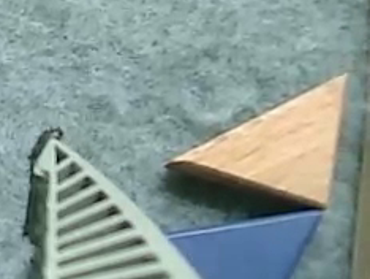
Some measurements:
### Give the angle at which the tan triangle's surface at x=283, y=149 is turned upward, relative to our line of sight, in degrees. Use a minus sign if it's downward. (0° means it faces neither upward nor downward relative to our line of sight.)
18

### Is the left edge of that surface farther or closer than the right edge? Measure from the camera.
closer

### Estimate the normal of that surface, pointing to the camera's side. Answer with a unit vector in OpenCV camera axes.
(0.29, -0.29, -0.91)

